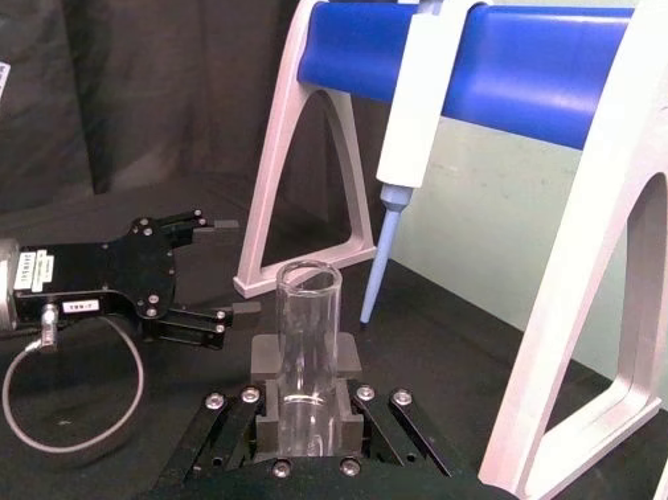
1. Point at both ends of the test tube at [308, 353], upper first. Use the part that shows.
[307, 261] and [310, 456]
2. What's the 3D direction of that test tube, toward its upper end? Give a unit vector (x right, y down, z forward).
x=0.00, y=-0.95, z=-0.30
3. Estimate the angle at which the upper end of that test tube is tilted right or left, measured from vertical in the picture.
Left by 1°
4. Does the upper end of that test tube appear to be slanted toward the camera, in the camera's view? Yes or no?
Yes
